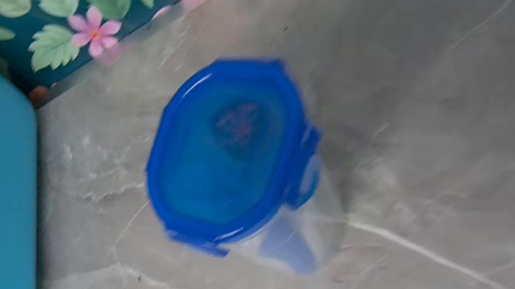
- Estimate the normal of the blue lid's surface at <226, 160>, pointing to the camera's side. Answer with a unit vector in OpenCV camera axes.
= (-0.35, -0.43, -0.83)
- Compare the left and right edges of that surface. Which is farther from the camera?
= the left edge
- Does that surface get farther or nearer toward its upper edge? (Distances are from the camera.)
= farther
